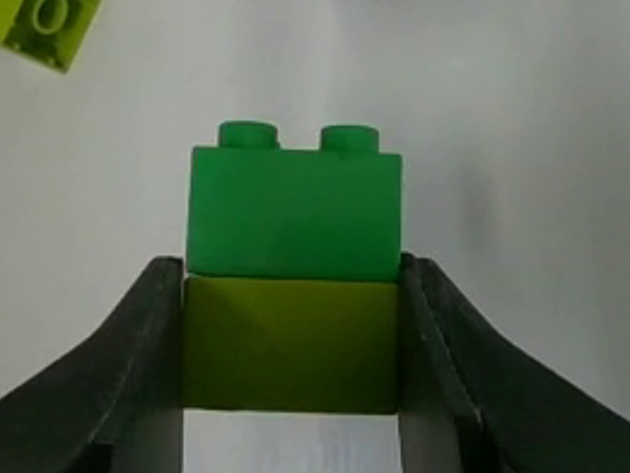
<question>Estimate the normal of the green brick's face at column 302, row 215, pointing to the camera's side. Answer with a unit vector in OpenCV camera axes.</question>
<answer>x=0.01, y=-0.05, z=-1.00</answer>
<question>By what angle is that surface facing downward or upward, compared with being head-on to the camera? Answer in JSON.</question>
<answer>{"direction": "up", "degrees": 4}</answer>
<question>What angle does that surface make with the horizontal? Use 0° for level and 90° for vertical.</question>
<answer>23°.</answer>
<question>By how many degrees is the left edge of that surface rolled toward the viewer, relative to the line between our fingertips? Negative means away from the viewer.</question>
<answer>0</answer>
